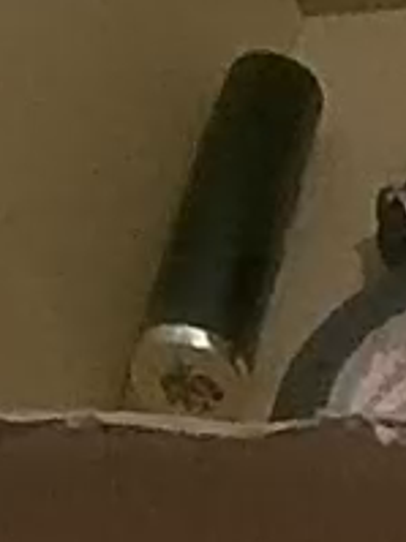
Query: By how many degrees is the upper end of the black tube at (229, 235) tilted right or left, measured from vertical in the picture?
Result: 18 degrees right
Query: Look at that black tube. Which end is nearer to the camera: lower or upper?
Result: lower
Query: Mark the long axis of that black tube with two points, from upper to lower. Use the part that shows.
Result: (290, 56) and (174, 416)
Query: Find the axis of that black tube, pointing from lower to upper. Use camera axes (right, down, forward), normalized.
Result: x=0.25, y=-0.73, z=0.64
